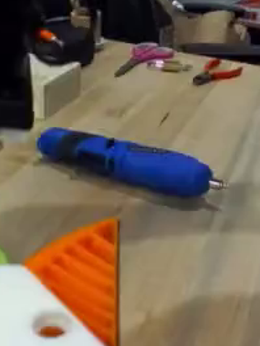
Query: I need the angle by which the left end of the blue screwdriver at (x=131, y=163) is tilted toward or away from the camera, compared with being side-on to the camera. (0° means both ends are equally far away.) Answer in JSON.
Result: {"direction": "away", "degrees": 21}
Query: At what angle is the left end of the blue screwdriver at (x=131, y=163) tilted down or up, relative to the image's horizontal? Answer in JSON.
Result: {"direction": "up", "degrees": 15}
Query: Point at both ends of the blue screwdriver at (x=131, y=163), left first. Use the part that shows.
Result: (x=38, y=139) and (x=225, y=188)
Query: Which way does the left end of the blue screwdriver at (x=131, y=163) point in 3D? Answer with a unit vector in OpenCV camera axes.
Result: [-0.91, -0.24, 0.34]
